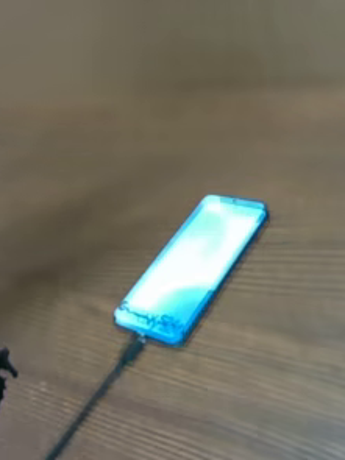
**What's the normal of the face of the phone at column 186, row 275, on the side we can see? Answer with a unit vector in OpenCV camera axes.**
[-0.36, -0.71, -0.61]

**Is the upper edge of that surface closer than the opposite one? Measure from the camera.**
Nope.

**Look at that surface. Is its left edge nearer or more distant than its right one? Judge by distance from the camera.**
More distant.

